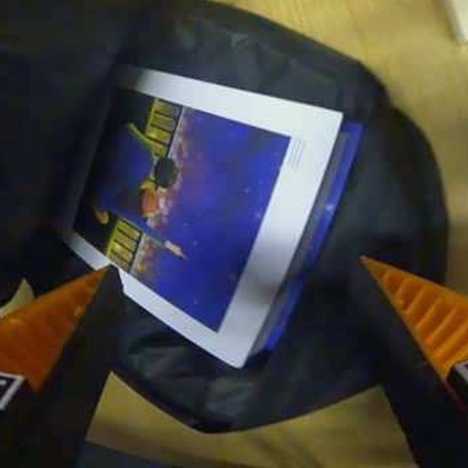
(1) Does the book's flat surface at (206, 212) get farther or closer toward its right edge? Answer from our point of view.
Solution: Closer
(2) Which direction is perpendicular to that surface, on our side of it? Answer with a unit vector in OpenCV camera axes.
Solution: [-0.55, 0.10, -0.83]
